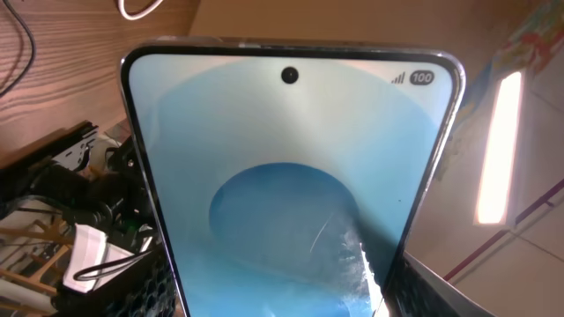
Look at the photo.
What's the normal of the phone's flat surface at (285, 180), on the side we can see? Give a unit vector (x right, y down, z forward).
[-0.03, 0.47, -0.88]
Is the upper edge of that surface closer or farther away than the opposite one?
Closer
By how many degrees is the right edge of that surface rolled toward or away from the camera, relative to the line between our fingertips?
1 degree toward
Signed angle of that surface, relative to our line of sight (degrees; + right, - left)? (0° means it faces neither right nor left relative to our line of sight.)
-1
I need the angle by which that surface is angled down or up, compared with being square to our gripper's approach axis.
2 degrees down
